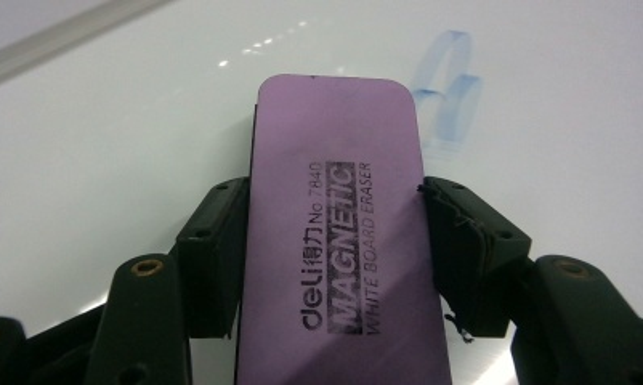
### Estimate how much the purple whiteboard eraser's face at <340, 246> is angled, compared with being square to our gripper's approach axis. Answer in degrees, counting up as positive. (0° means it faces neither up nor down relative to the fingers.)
40

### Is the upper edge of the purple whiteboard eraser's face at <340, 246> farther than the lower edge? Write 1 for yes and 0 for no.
1

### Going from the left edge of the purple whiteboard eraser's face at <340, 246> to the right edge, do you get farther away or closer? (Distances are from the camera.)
farther away

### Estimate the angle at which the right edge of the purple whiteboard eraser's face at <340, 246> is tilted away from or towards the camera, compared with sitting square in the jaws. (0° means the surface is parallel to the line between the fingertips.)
4 deg away from the camera

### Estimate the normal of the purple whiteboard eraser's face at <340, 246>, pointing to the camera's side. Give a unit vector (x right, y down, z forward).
(0.11, -0.38, -0.92)

